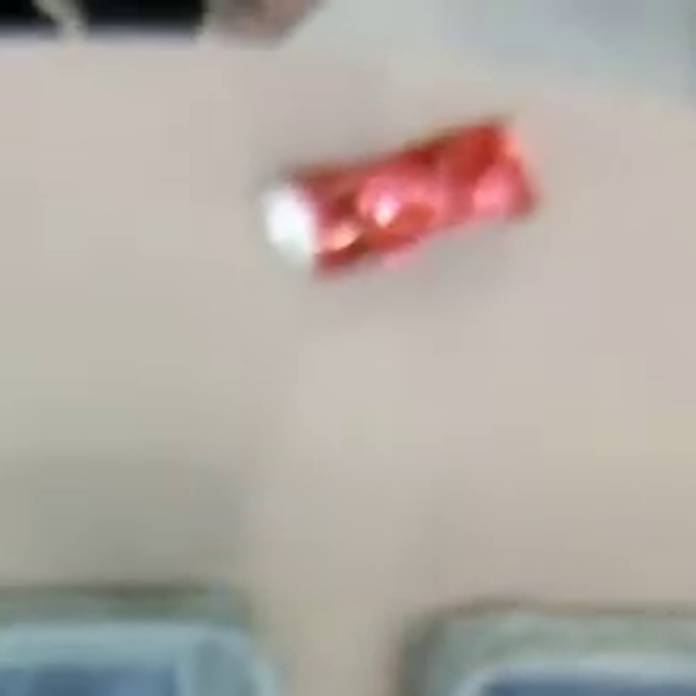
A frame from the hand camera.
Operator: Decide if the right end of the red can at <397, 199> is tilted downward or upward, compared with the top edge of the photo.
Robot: up
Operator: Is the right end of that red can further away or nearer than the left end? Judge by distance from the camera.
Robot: further away
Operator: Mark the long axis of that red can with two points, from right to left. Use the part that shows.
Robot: <524, 161> and <272, 241>
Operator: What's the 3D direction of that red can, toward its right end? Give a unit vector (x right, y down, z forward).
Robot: (0.91, -0.34, 0.24)
